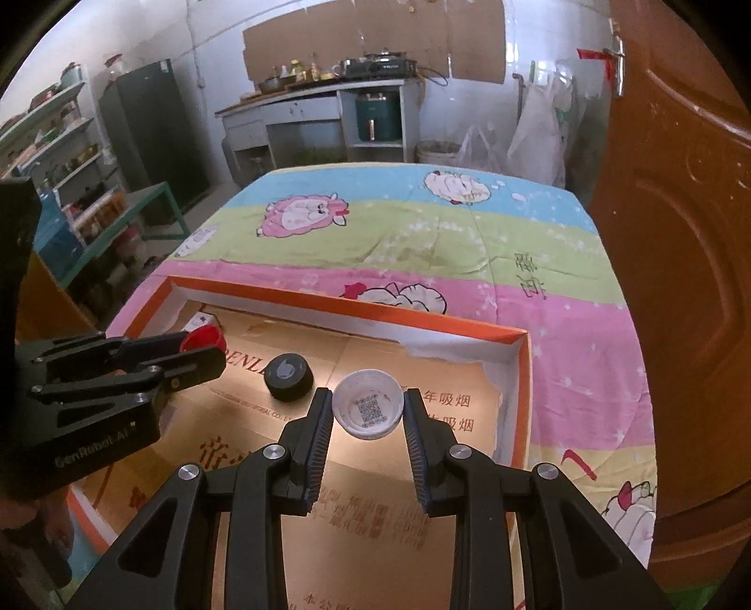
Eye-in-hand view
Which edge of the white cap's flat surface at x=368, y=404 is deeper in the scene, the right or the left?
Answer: left
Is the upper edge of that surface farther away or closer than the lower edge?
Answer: farther away
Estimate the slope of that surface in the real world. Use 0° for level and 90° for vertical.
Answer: 15°
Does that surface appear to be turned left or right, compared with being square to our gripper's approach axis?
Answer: left
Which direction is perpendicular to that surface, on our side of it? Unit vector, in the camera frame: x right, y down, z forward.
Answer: (-0.13, -0.48, -0.87)
